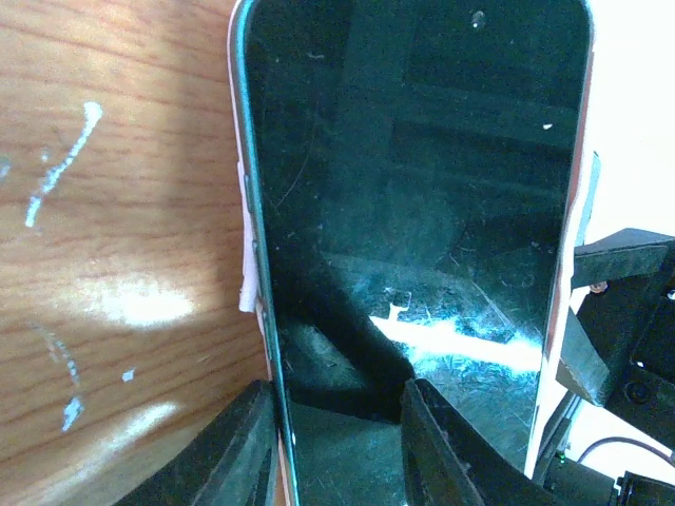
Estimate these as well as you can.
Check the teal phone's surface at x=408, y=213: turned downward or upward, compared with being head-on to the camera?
Down.
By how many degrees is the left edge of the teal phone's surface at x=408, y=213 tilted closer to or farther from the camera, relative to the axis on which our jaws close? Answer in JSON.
{"direction": "closer", "degrees": 12}
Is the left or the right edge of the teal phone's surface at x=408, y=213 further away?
The right edge.
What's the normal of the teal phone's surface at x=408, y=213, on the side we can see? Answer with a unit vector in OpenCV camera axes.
(0.20, 0.24, -0.95)
